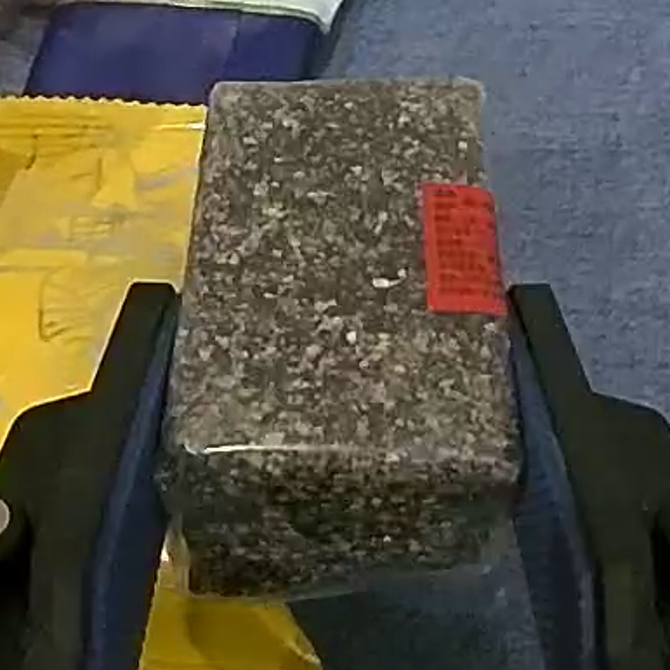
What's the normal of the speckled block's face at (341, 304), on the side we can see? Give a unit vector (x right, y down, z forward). (0.03, -0.60, -0.80)
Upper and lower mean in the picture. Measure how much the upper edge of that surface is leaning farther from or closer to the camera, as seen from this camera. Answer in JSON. {"direction": "farther", "degrees": 38}
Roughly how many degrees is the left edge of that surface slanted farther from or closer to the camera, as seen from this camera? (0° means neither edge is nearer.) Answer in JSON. {"direction": "closer", "degrees": 2}
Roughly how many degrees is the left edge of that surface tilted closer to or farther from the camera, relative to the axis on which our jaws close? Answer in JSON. {"direction": "closer", "degrees": 2}
